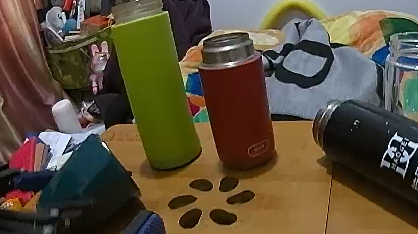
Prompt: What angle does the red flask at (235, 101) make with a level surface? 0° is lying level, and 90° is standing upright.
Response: 86°

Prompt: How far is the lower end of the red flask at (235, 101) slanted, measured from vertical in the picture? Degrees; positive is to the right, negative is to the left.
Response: 10

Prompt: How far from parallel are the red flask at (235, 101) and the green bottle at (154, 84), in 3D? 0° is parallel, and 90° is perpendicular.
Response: 3°

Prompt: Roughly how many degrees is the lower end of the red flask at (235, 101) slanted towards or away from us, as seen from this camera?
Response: 19° away

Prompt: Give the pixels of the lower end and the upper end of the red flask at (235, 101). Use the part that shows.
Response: (248, 168) and (224, 34)

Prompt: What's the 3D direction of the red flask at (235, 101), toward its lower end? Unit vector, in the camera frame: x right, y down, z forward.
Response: x=0.21, y=0.92, z=0.34

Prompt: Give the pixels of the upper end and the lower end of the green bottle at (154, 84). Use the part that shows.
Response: (135, 0) and (179, 166)

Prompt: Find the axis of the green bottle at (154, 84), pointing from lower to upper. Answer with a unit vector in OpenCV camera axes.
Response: x=-0.22, y=-0.90, z=-0.38

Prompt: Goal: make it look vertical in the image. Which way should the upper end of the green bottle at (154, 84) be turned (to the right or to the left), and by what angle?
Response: turn it 15° right

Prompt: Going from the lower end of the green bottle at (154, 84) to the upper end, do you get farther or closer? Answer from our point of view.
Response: closer

